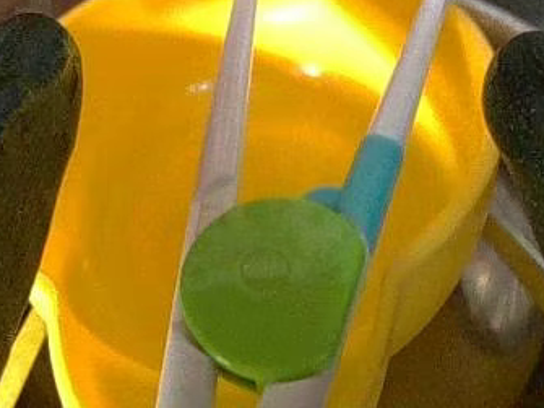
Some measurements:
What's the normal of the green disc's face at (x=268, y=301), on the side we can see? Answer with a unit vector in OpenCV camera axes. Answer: (-0.05, -0.59, -0.80)
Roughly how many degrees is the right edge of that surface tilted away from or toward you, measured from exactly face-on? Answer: 3 degrees toward.
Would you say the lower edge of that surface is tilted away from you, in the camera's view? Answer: No.
